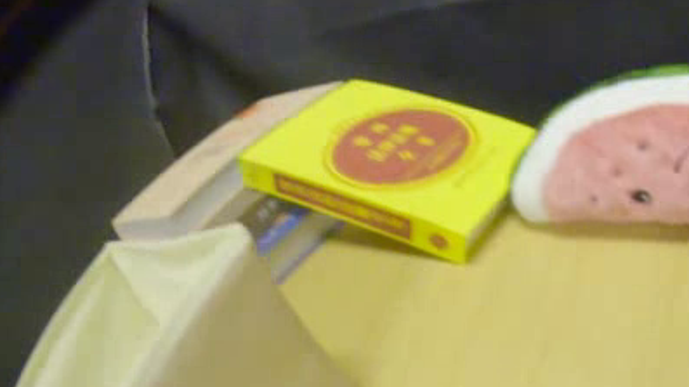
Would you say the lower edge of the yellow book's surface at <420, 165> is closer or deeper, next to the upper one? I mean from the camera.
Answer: closer
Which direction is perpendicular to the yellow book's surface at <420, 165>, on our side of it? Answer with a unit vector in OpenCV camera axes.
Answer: [-0.12, -0.74, -0.67]
